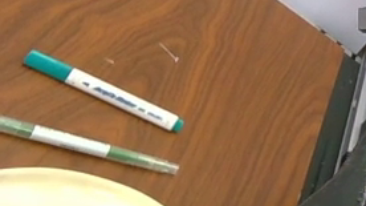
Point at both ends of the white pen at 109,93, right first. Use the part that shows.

182,127 and 27,56

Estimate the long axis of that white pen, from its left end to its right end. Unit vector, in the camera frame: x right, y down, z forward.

x=0.87, y=0.47, z=0.12

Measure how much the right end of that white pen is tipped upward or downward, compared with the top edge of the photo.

25° down

